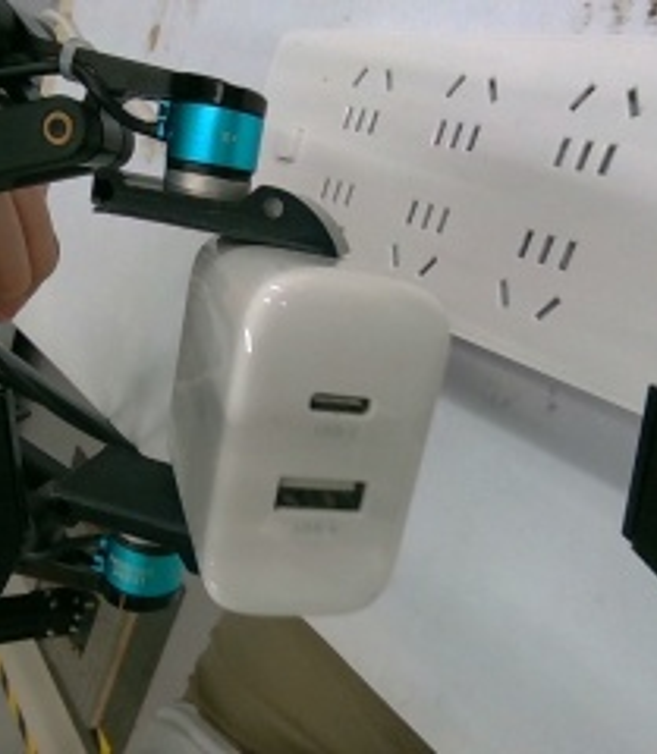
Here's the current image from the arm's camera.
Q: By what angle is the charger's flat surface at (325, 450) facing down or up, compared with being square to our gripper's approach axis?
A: Up by 1°
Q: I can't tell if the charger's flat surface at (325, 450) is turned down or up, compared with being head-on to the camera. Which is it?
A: Down
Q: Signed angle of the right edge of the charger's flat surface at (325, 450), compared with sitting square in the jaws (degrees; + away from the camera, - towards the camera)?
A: 6
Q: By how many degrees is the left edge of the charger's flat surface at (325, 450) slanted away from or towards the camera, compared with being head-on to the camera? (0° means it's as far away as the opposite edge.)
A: Towards the camera by 13°
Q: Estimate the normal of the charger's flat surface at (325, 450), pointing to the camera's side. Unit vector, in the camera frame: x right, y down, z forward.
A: [0.21, 0.29, -0.93]
